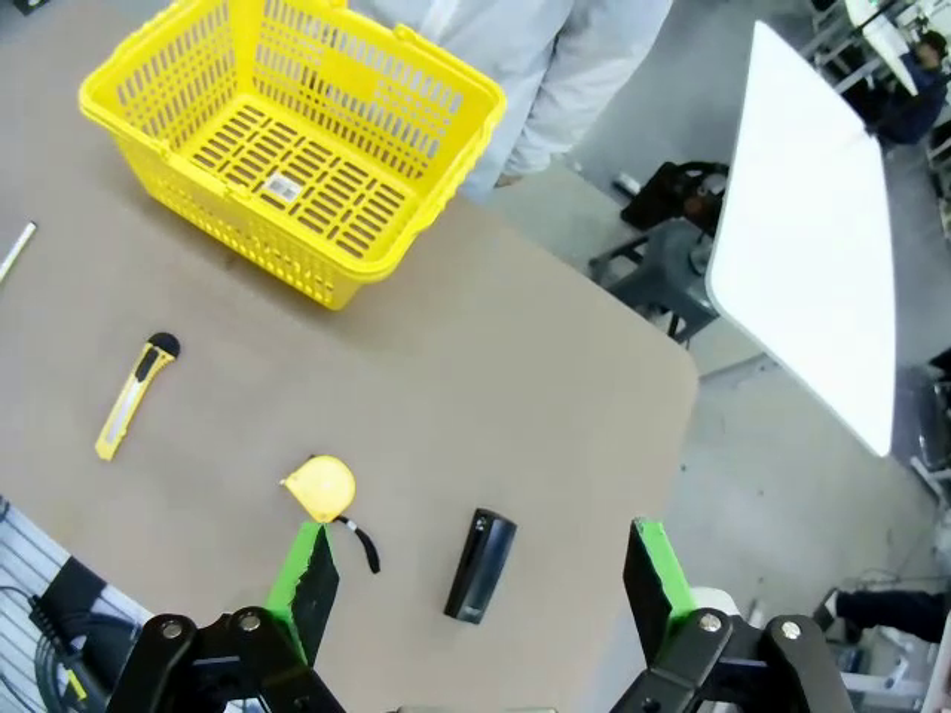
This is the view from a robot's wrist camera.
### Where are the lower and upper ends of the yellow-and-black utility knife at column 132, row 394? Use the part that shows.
column 100, row 457 and column 168, row 332

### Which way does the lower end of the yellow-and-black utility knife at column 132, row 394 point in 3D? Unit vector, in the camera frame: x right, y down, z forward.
(-0.40, 0.84, -0.37)

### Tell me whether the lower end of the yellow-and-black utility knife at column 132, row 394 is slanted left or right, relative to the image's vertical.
left

